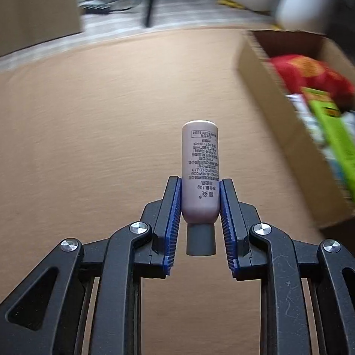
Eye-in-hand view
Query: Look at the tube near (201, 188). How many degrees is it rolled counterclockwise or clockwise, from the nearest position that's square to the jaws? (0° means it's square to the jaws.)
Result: Clockwise by 1 degree.
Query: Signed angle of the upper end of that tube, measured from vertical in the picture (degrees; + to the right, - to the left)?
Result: 1
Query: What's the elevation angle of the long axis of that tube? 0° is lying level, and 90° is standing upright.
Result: 11 degrees.
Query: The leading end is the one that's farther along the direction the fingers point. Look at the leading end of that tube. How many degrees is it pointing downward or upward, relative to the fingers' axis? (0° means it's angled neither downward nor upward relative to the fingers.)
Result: Upward by 51 degrees.
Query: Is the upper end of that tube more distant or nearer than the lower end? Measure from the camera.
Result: More distant.
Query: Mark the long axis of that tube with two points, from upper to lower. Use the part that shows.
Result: (201, 120) and (200, 255)
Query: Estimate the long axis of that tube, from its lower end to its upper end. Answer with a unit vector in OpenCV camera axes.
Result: [0.04, -0.98, 0.18]
